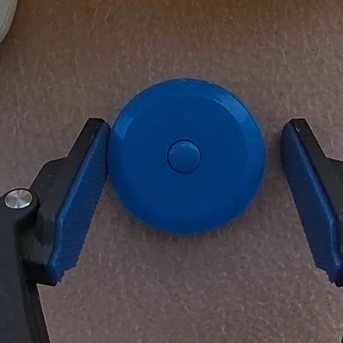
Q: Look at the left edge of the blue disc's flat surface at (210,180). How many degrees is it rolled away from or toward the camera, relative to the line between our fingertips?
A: 1 degree away from the camera
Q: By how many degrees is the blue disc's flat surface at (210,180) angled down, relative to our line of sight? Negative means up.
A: 8
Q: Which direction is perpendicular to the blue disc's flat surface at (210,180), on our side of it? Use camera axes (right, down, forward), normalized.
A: [-0.08, 0.11, -0.99]
